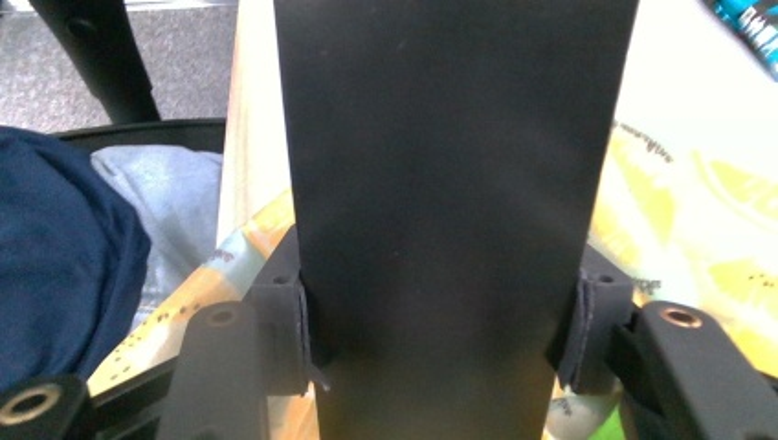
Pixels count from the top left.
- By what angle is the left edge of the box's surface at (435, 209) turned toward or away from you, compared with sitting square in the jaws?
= Away by 3°
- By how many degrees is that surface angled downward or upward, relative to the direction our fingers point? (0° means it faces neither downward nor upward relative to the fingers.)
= Down by 7°
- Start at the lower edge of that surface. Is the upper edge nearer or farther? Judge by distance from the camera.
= Nearer
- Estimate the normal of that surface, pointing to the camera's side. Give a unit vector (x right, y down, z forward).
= (-0.04, 0.40, -0.91)
